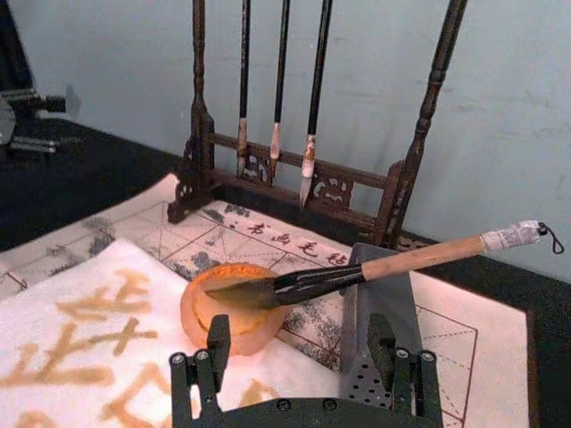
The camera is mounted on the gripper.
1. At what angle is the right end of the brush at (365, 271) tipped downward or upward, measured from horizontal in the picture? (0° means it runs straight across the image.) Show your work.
Ends: right (549, 228); left (208, 307)
Result: Up by 13°.
